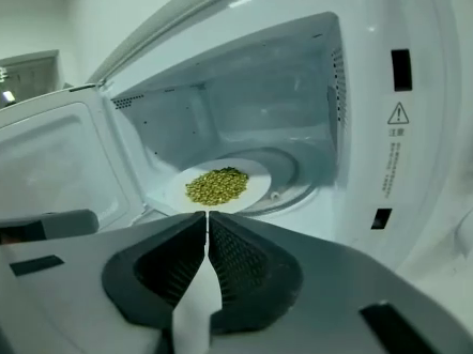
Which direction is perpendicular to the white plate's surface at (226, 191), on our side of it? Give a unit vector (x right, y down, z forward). [-0.18, -0.78, -0.60]
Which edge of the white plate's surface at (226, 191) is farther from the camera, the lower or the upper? upper
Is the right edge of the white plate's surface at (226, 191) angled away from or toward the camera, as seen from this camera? toward
